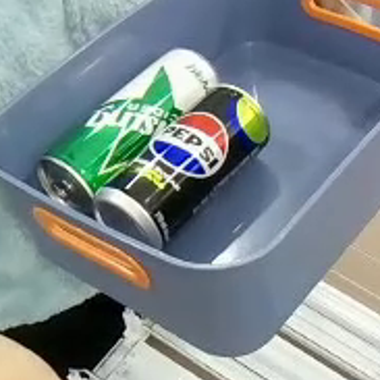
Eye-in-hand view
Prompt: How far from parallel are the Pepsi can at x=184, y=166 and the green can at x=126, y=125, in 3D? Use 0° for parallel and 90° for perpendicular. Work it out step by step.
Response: Ends: upper x=252, y=97; lower x=118, y=238
Axis, lower to upper (right, down, forward): [0.59, -0.65, 0.47]
Other ends: right x=203, y=57; left x=51, y=196
Other axis, left to right: [0.63, -0.64, 0.44]
Result: 3 deg

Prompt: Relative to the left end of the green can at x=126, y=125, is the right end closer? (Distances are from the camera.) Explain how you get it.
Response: Ends: right x=203, y=57; left x=51, y=196
Axis, left to right (right, down, forward): [0.63, -0.64, 0.44]
Result: no

